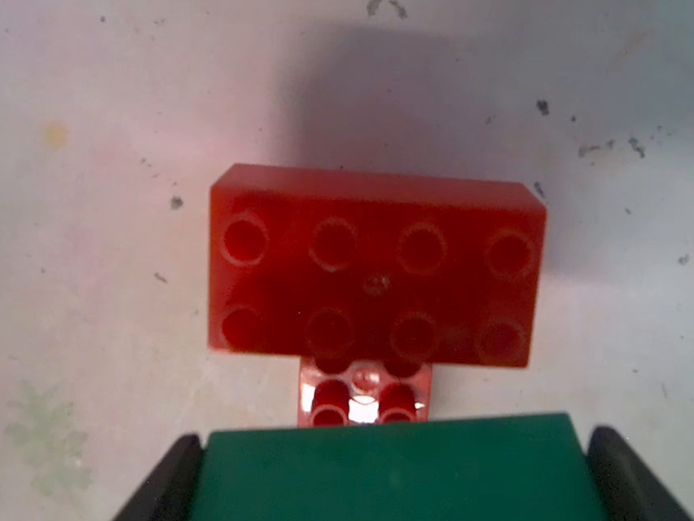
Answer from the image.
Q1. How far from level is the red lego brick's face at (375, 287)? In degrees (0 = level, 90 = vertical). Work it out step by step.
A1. Normal (right, down, forward): x=-0.02, y=0.38, z=-0.92
Up: x=-0.04, y=0.42, z=-0.90
Result: 3°

